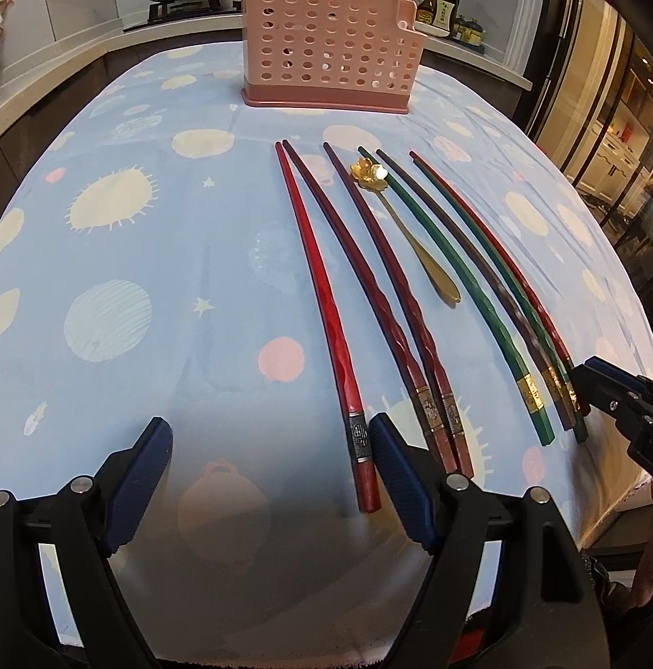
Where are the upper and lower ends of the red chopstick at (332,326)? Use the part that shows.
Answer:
(277,142) and (371,512)
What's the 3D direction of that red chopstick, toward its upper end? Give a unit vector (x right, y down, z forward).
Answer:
(-0.21, -0.88, 0.43)
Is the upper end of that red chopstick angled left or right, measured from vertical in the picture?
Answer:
left
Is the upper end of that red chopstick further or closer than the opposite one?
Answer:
further
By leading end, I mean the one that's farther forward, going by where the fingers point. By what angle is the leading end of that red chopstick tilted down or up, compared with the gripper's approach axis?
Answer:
up by 47 degrees
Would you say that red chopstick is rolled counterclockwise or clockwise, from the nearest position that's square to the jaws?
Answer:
counterclockwise
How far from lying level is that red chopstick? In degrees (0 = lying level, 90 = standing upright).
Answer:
0 degrees
